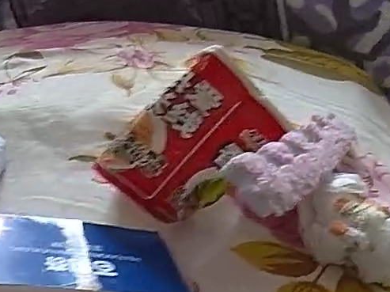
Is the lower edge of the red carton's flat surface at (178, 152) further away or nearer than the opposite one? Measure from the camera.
nearer
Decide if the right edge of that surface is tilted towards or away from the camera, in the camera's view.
away
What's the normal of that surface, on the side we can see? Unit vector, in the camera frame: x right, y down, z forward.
[0.20, -0.17, -0.96]
